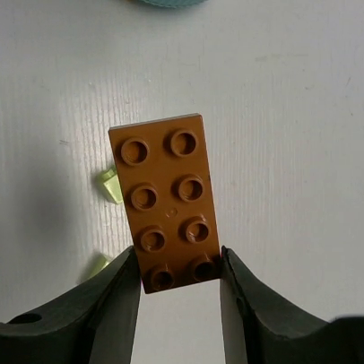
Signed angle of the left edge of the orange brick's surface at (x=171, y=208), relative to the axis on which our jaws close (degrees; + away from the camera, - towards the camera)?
-9
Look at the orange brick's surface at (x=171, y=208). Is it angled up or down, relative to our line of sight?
Down
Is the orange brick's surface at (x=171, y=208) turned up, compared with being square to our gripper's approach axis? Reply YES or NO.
YES
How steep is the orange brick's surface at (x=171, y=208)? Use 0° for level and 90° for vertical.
18 degrees
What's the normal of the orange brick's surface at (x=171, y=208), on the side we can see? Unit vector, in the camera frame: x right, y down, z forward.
(0.12, 0.18, -0.98)
